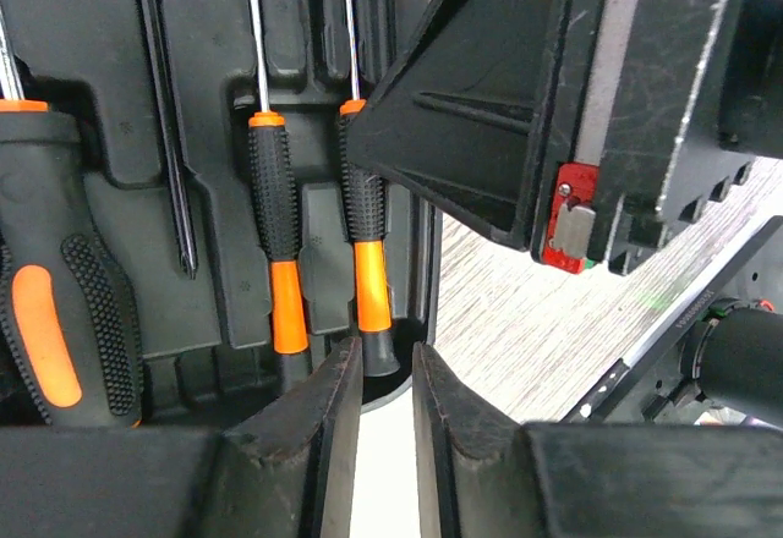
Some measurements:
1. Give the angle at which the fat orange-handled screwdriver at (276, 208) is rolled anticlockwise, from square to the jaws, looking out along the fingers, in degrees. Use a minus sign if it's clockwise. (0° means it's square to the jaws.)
5
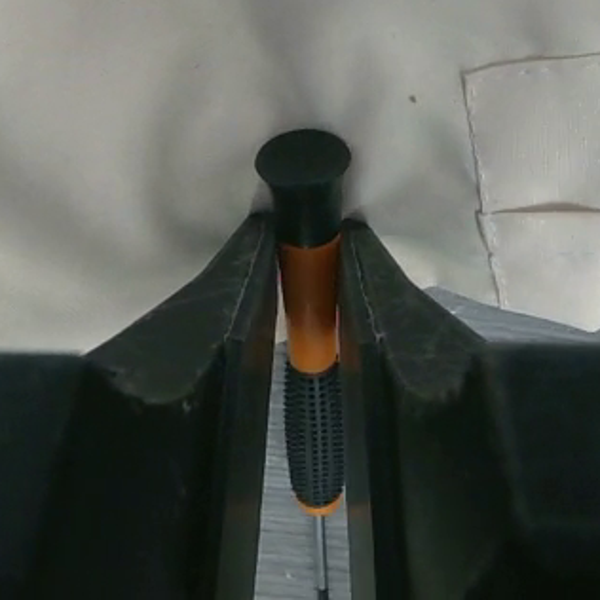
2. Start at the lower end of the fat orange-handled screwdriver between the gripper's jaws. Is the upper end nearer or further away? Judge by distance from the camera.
nearer
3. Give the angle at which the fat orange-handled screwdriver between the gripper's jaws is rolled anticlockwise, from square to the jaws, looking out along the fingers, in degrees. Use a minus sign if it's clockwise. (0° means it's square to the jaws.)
3
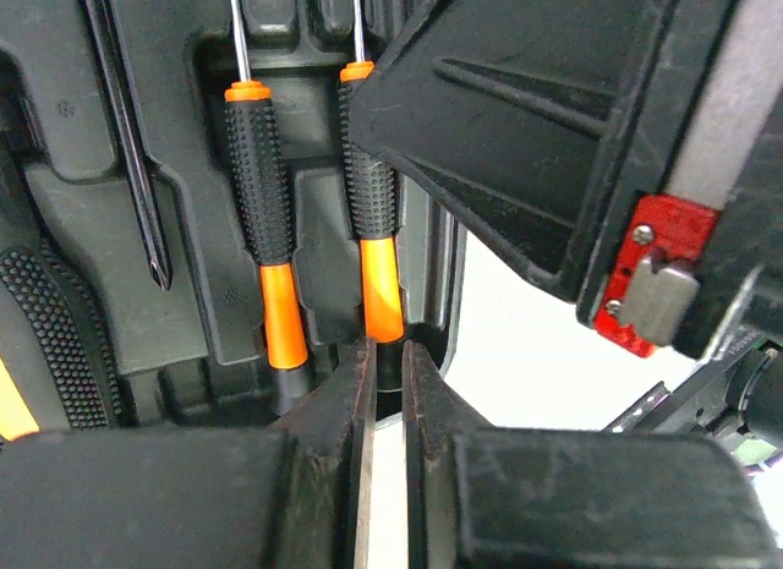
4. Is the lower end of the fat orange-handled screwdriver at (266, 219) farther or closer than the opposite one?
farther
